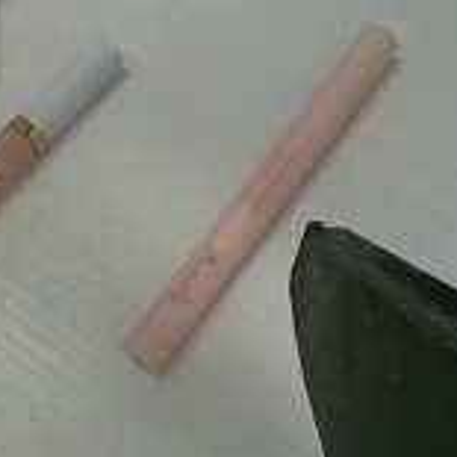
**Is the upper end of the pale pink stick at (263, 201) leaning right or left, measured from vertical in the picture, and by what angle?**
right by 37°

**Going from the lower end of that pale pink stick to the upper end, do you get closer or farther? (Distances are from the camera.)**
farther

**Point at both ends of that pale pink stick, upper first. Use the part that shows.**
(388, 32) and (139, 366)

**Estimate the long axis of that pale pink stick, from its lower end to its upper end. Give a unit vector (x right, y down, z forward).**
(0.57, -0.76, 0.31)

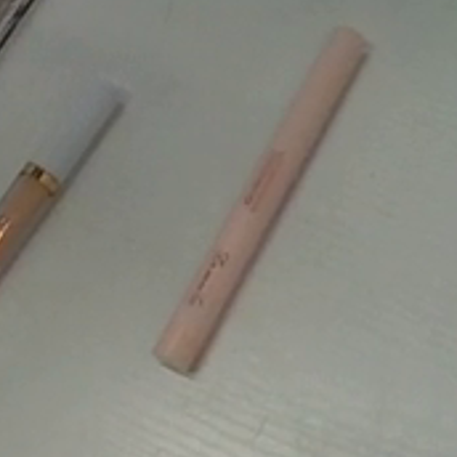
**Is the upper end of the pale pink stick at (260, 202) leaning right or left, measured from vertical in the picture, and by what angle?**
right by 29°

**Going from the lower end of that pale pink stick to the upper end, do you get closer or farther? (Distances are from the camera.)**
farther

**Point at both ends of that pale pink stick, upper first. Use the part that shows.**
(356, 32) and (168, 367)

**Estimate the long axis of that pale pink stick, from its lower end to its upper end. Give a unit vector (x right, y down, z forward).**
(0.47, -0.83, 0.31)

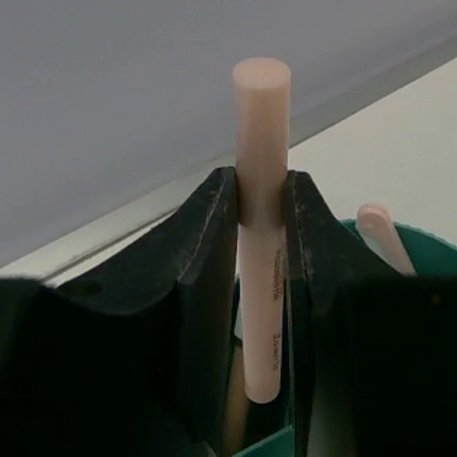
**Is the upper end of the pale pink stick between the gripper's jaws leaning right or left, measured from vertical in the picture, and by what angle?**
0°

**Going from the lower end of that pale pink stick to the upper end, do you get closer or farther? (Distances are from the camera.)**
closer

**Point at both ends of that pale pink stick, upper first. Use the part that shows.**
(263, 58) and (260, 402)

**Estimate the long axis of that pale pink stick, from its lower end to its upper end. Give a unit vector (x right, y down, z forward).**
(-0.03, -0.79, -0.61)

